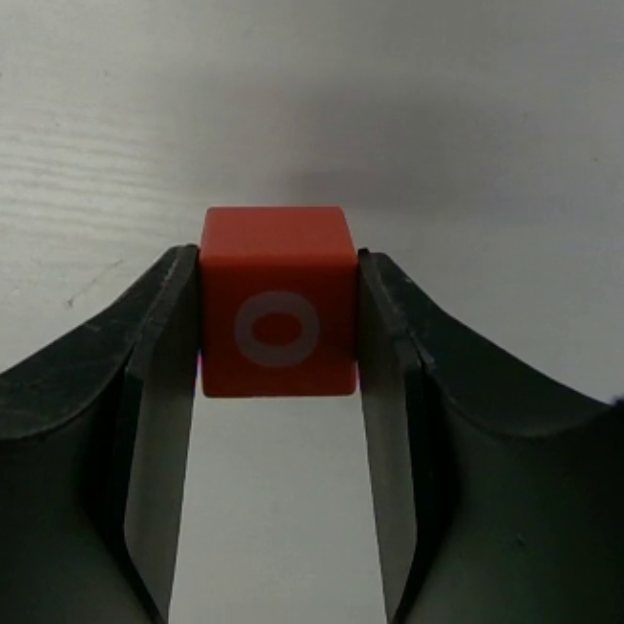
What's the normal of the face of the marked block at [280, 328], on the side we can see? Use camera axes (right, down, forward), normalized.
(0.05, 0.44, -0.90)
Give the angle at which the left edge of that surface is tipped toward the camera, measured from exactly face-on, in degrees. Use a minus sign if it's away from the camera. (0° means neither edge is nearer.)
1
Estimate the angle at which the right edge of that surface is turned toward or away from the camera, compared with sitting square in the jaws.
away by 1 degree
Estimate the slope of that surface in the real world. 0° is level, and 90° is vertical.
3 degrees
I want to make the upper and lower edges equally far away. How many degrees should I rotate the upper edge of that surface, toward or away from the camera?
turn it away from the camera by 27 degrees
